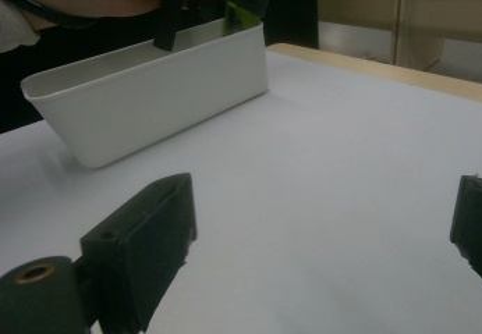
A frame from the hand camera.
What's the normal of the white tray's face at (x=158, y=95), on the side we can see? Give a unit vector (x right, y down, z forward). x=0.52, y=0.44, z=-0.73
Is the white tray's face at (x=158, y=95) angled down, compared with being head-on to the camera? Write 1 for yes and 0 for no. 1
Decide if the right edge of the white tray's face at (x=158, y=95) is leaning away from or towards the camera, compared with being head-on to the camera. Away from the camera.
